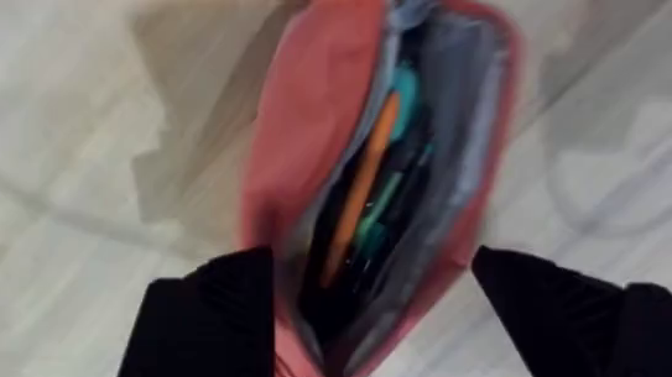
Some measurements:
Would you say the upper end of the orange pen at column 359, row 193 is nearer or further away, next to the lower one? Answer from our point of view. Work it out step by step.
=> Ends: upper column 396, row 93; lower column 324, row 287
Axis, lower to upper (right, down, forward): [0.31, -0.91, -0.28]
Result: nearer
